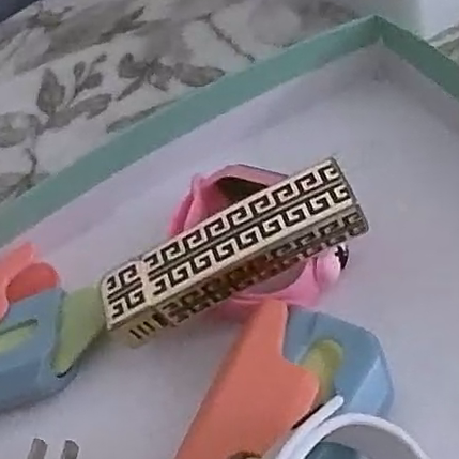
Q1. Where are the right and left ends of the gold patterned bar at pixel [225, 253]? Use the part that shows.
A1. [352, 191] and [101, 322]

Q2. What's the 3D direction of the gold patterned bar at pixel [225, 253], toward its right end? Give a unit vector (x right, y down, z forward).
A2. (0.87, -0.47, -0.13)

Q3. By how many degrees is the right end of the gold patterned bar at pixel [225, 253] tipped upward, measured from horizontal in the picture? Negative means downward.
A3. 28

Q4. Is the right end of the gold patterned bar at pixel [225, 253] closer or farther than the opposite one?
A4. closer

